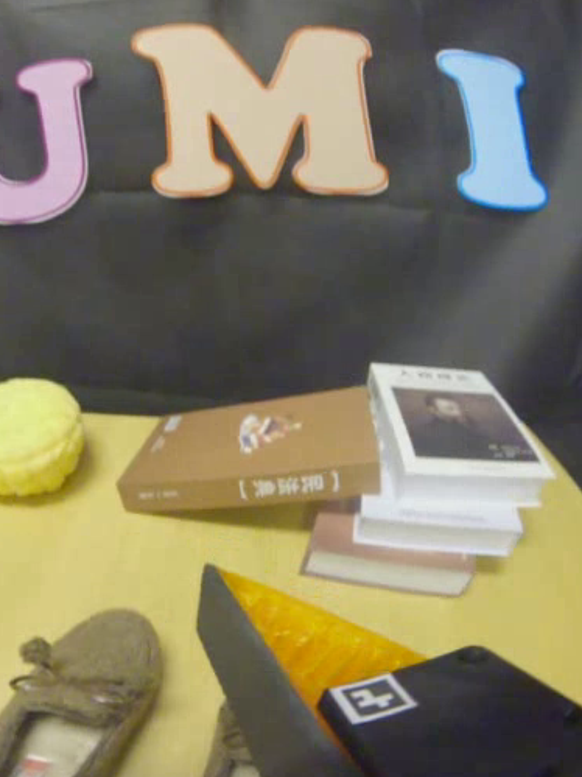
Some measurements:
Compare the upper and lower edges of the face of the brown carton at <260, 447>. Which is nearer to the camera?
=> the lower edge
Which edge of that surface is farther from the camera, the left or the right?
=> the left edge
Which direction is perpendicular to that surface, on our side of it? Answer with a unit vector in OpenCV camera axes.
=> x=-0.20, y=-0.89, z=-0.41
